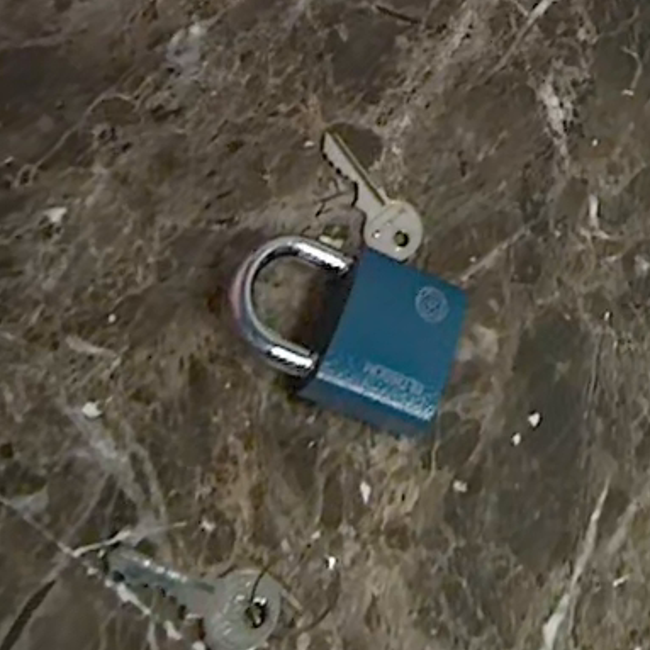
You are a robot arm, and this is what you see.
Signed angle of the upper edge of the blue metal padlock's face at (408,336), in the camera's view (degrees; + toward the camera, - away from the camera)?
-22
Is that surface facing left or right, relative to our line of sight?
Right
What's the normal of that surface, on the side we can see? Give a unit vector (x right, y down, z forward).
x=0.43, y=-0.34, z=-0.84
